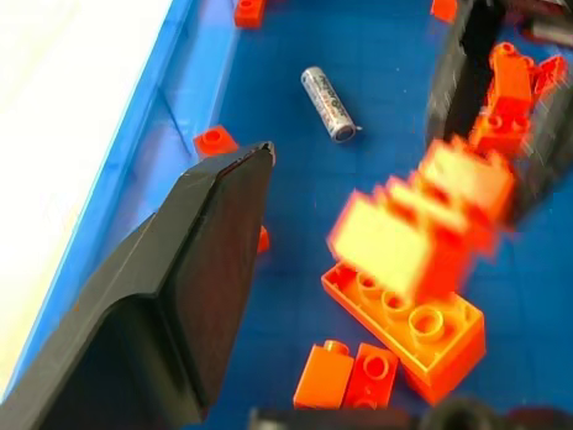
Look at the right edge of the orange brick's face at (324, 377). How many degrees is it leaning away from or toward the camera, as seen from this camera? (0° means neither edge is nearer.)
Toward by 7 degrees
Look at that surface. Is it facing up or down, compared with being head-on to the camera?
Up
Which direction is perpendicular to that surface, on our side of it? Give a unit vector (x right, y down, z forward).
x=-0.18, y=-0.49, z=-0.86
